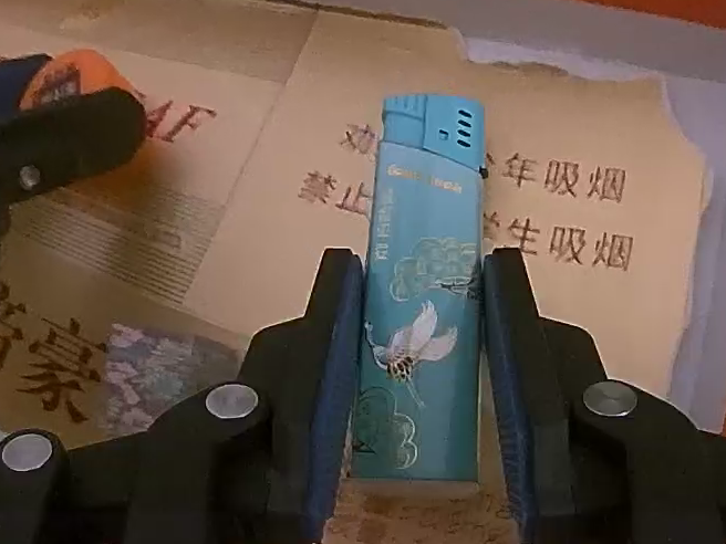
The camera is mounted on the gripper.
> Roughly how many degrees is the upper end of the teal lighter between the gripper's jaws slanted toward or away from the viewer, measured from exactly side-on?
Away from the viewer by 20 degrees.
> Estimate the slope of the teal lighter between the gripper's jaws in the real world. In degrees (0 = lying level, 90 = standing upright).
4 degrees.
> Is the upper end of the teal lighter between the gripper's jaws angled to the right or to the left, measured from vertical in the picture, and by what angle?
To the right by 2 degrees.
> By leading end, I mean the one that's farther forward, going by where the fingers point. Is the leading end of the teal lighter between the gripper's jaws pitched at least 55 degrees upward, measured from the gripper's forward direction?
No.
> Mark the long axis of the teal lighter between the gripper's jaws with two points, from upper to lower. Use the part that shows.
(429, 94) and (418, 483)
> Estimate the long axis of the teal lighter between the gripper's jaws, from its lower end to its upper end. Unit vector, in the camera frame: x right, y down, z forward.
x=0.07, y=-0.94, z=0.33
